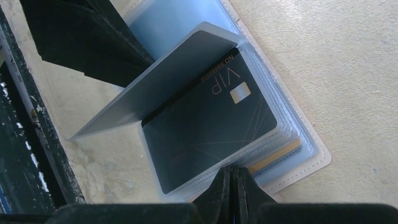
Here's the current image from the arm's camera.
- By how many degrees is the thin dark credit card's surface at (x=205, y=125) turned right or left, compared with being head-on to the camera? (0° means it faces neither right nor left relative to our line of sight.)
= 29 deg left
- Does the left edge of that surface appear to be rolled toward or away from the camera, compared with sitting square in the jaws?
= Away
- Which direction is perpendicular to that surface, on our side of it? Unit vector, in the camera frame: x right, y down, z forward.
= [-0.51, -0.06, -0.86]
